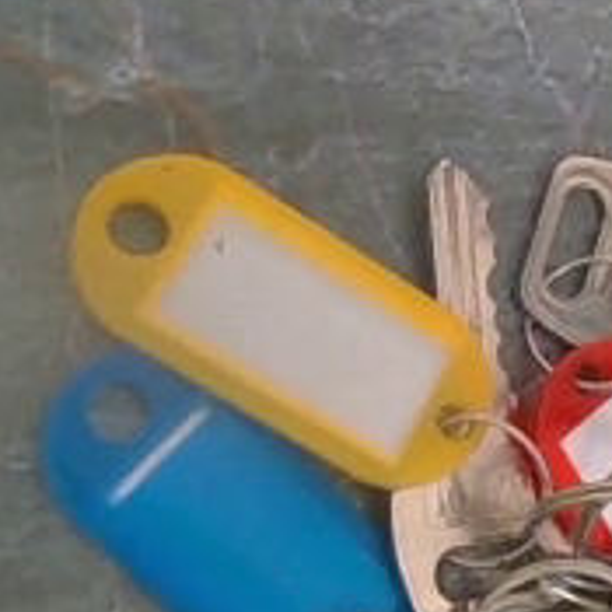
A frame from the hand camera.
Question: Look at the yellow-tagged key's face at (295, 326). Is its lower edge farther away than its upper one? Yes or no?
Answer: No

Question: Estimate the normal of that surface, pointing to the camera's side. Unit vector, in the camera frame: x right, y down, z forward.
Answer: [0.20, -0.22, -0.95]

